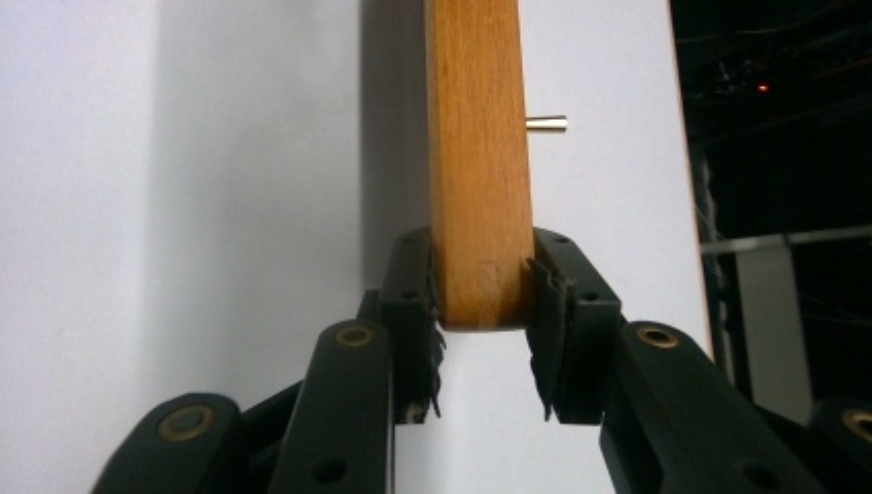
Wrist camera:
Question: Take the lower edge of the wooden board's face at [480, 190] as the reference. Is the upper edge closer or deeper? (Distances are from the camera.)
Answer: deeper

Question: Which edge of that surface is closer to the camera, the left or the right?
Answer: left

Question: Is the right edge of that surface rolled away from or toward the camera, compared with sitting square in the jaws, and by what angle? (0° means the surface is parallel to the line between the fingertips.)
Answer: away by 4°

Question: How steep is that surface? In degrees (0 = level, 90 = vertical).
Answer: 34°

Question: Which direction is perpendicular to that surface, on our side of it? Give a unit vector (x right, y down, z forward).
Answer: (0.08, -0.12, -0.99)

